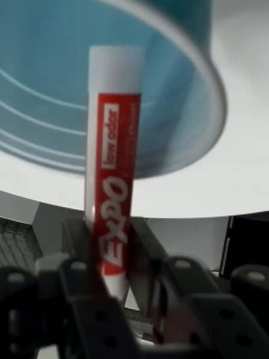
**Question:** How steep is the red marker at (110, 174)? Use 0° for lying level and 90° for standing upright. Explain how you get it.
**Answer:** Ends: upper (113, 45); lower (108, 299)
Axis, lower to upper (right, down, forward): x=0.03, y=-0.96, z=-0.29
Up: x=-0.23, y=0.84, z=-0.49
Result: 42 degrees

